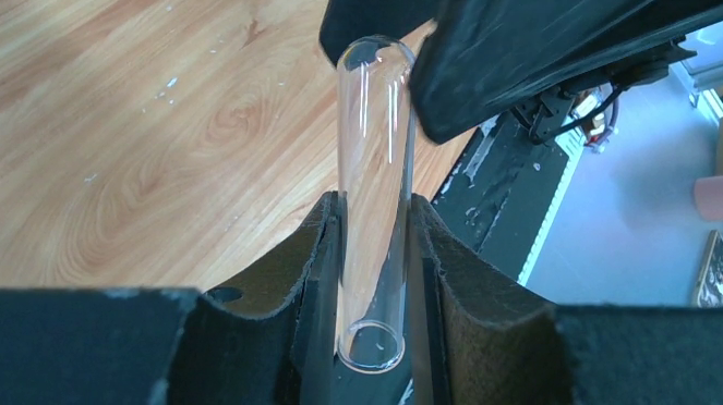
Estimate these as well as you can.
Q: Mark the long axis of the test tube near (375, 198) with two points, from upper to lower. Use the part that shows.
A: (381, 36) and (367, 372)
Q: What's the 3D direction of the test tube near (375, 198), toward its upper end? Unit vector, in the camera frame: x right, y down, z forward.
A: [0.03, -0.96, -0.27]
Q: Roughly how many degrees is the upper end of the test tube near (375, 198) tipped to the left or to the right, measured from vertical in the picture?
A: 2° right
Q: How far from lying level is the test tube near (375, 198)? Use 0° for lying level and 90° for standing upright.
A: 22°
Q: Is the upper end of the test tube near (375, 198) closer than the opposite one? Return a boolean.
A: true
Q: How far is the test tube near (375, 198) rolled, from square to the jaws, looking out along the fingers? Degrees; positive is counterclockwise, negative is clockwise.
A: -2
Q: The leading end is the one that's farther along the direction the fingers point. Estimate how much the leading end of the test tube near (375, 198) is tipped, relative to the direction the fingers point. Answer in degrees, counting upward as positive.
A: 48
